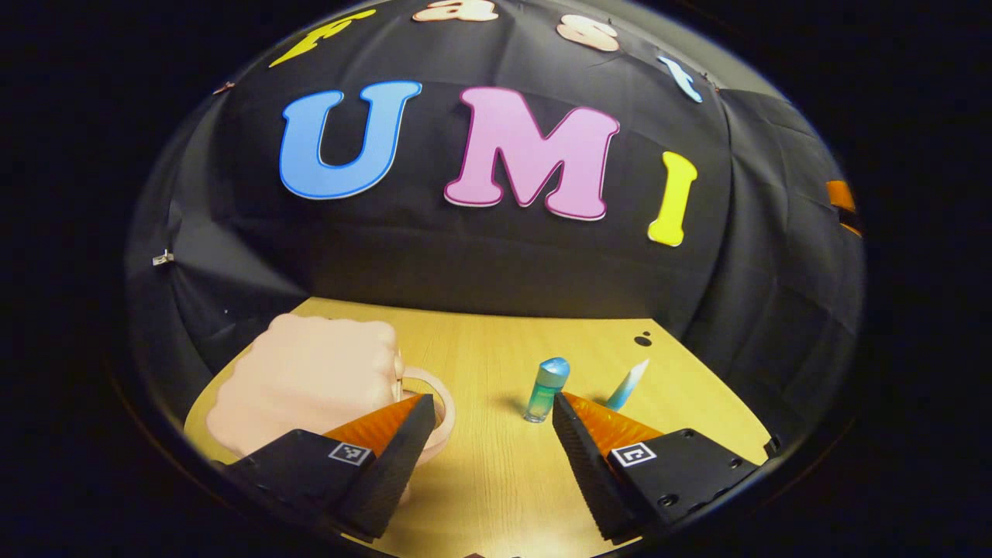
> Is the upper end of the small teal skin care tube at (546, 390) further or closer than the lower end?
closer
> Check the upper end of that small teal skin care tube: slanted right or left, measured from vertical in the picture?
right
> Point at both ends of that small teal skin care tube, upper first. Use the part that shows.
(558, 357) and (532, 422)
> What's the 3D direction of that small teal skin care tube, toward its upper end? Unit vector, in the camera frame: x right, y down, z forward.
x=0.07, y=-0.91, z=-0.40
